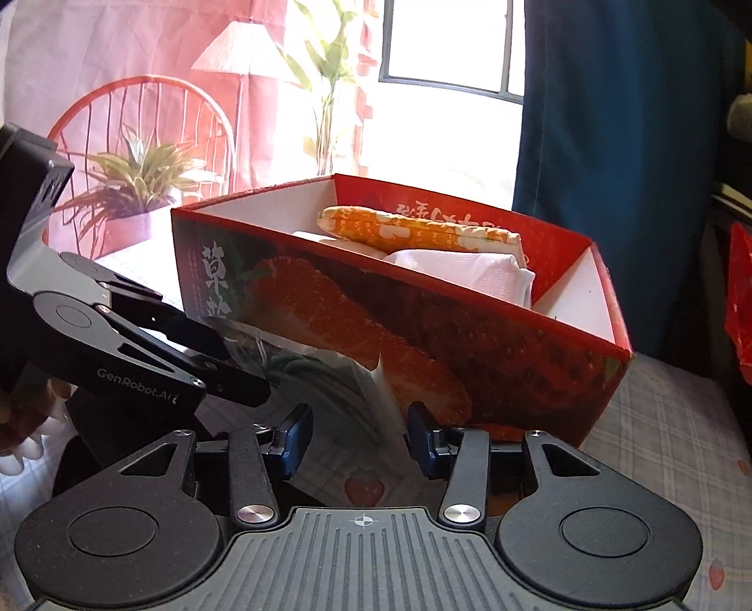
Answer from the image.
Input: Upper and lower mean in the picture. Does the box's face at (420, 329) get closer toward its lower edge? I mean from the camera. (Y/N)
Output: N
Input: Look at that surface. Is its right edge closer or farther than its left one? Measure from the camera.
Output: closer
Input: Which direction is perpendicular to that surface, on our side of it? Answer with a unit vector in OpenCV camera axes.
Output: [-0.49, 0.37, -0.79]
